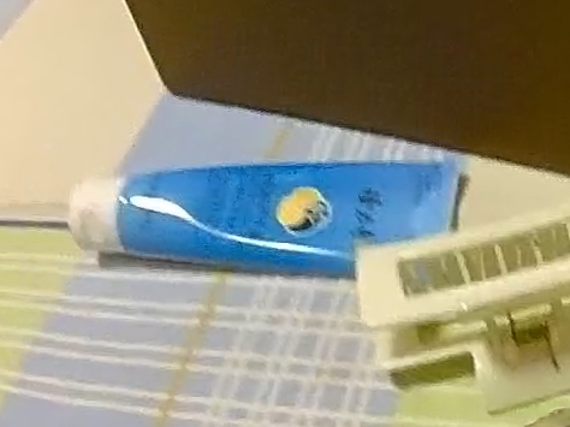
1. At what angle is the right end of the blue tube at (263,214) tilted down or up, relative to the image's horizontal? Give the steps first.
Ends: right (459,212); left (70,221)
Result: Up by 1 degree.
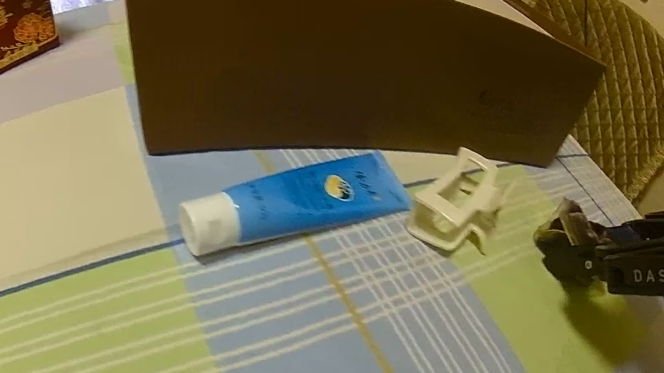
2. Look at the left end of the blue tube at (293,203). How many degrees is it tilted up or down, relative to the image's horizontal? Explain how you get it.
Ends: left (182,234); right (404,177)
Result: Down by 14 degrees.
